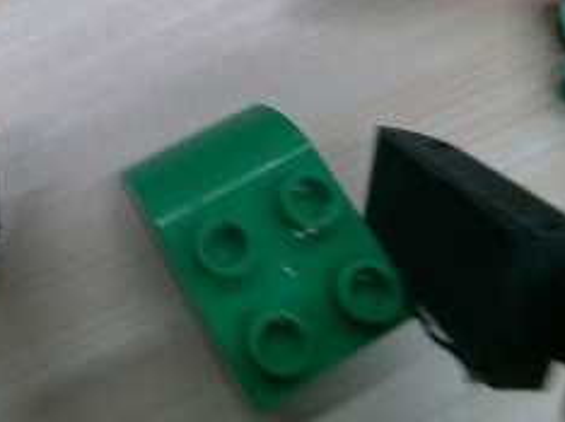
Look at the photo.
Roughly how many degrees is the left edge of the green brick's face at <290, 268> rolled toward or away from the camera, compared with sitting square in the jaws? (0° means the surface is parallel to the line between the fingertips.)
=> 0 deg
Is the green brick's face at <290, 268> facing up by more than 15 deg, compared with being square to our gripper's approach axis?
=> yep
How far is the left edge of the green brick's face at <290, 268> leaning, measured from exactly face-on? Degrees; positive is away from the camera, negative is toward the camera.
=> -16
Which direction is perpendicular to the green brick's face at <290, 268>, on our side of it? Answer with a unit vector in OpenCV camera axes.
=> [0.26, -0.13, -0.96]
